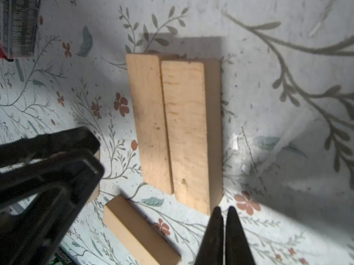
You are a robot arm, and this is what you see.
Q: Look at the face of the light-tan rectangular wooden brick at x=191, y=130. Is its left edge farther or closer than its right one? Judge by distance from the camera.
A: farther
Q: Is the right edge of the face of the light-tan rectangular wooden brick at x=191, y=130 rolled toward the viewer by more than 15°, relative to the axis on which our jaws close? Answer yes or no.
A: yes
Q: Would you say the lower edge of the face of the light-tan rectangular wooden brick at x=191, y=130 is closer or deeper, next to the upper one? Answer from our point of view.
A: deeper
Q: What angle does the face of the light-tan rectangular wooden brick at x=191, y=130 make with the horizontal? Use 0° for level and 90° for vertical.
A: 1°
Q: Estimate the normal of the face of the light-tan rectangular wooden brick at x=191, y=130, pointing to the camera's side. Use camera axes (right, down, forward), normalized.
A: x=-0.64, y=0.37, z=-0.67
